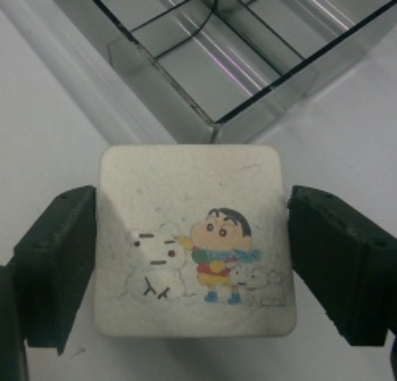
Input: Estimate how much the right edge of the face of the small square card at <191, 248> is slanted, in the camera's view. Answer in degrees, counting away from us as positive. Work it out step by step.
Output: Normal (right, down, forward): [0.07, -0.29, -0.95]
Result: 3
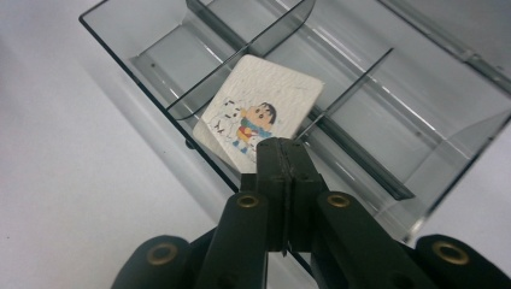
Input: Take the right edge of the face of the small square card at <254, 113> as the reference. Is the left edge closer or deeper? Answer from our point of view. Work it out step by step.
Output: Normal (right, down, forward): [-0.47, -0.32, -0.82]
Result: Deeper.
